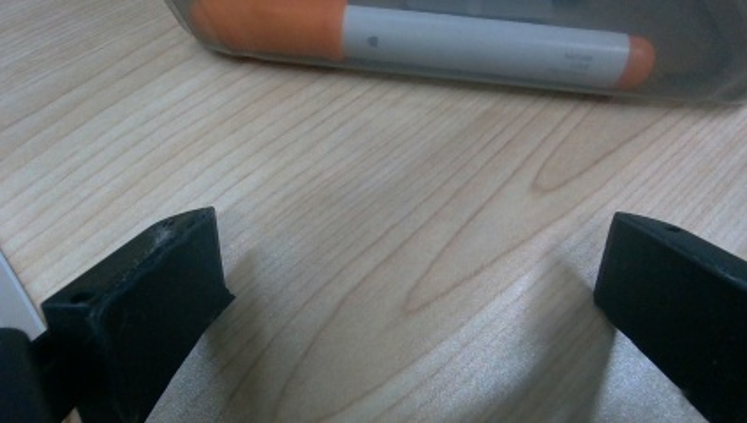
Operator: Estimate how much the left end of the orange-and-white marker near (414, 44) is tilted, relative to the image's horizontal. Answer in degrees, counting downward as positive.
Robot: -4
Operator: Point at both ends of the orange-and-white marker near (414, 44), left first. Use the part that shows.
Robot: (191, 29) and (655, 62)
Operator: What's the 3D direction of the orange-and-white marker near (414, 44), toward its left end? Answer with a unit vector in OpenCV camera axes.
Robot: x=-0.99, y=-0.10, z=0.06
